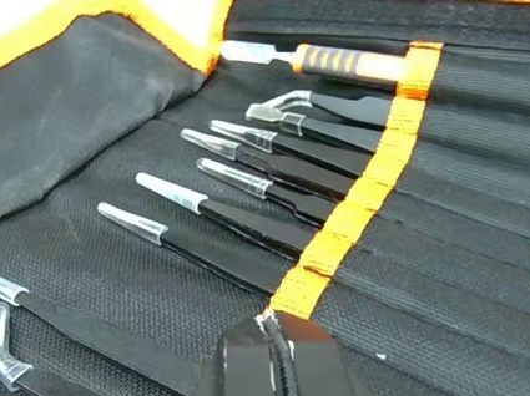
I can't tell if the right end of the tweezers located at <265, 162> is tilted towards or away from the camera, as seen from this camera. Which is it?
Towards
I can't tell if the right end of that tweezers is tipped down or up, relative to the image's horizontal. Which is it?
Down
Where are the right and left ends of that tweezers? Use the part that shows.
<349, 191> and <181, 133>
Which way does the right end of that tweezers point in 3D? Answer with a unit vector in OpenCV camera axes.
(0.84, 0.32, -0.44)
